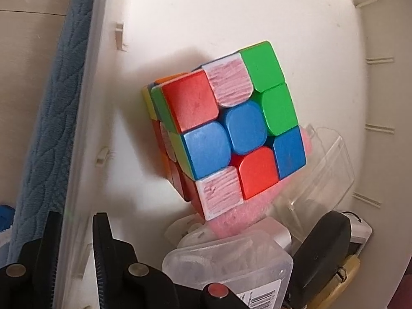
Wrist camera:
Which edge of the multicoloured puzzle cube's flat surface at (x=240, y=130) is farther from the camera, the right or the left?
the right edge

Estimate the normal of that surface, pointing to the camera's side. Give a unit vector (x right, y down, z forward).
(0.36, 0.15, -0.92)

